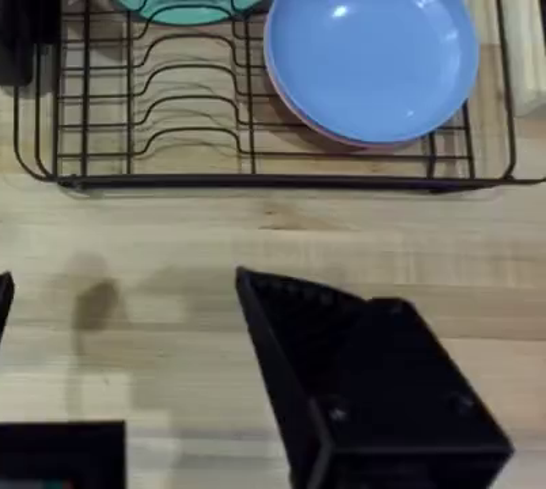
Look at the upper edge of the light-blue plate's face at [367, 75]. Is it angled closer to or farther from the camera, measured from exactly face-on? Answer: Farther from the camera
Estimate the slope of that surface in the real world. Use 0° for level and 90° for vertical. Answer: 8 degrees
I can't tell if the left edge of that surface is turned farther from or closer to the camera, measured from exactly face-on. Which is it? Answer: Closer to the camera
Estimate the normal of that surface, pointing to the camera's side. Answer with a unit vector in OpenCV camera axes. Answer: [0.28, -0.27, -0.92]
